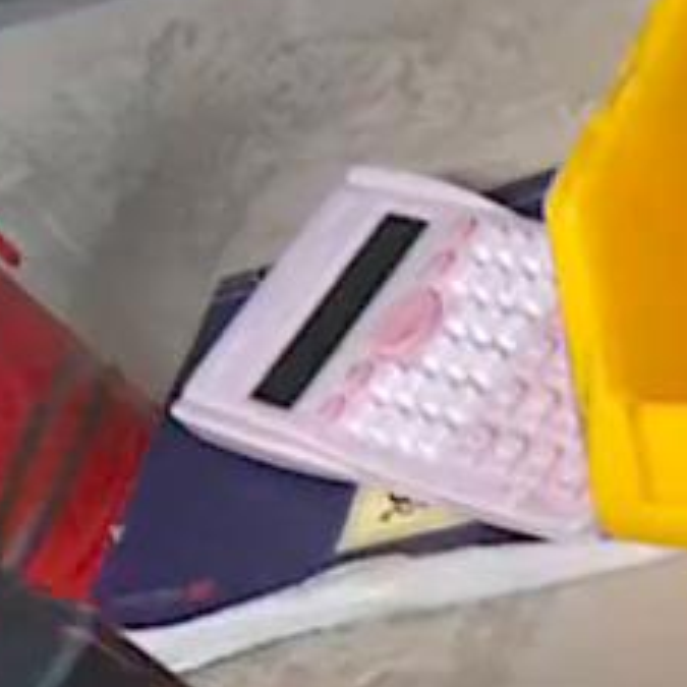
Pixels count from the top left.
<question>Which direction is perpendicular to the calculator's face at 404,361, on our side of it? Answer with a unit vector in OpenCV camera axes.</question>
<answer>[-0.57, -0.63, -0.52]</answer>
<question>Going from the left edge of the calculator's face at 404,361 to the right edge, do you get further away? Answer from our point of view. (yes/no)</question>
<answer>no</answer>
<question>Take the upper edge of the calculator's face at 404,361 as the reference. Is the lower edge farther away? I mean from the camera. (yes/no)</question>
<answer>no</answer>
